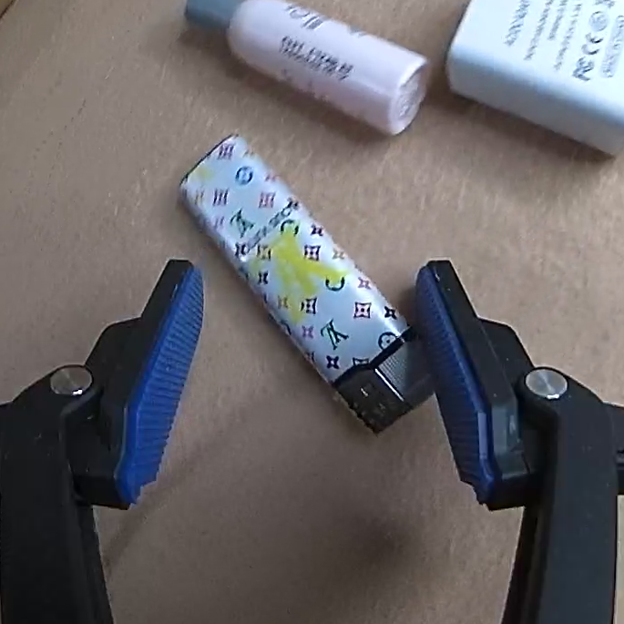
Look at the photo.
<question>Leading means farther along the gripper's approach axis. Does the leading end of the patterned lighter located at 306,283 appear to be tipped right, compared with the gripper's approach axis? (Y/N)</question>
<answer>N</answer>
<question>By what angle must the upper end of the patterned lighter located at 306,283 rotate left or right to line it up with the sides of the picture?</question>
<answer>turn it 38 deg right</answer>
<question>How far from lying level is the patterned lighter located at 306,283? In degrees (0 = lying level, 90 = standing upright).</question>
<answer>0 deg</answer>
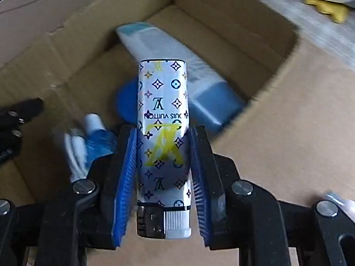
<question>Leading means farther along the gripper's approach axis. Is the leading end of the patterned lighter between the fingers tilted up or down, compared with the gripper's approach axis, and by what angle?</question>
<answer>54 deg up</answer>
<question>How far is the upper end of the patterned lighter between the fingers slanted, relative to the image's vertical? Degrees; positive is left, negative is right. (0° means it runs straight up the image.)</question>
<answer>0</answer>
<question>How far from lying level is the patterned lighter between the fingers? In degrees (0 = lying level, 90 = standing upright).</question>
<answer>15 deg</answer>
